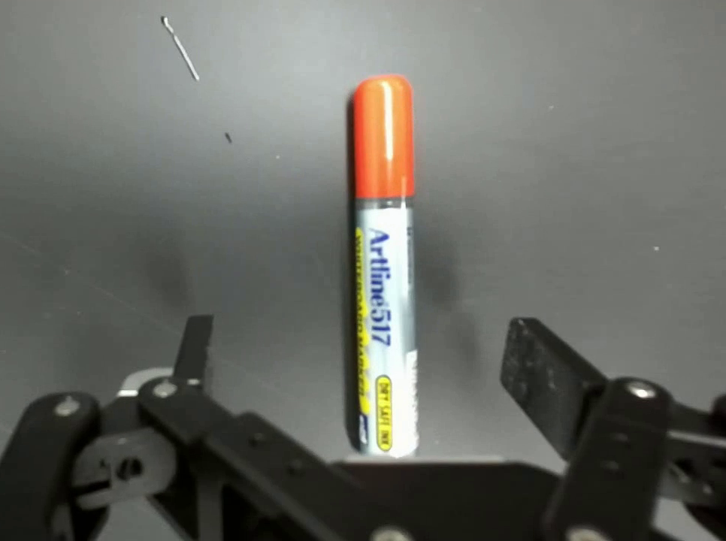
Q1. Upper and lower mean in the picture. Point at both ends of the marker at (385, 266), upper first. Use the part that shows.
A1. (384, 75) and (387, 456)

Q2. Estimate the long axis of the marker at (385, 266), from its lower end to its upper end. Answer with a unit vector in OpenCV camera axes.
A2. [-0.01, -0.99, -0.12]

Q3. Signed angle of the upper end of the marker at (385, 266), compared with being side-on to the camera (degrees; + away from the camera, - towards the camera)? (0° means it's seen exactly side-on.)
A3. -8

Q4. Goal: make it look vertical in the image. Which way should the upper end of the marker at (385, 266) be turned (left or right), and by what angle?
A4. Turn it right by 1 degree.

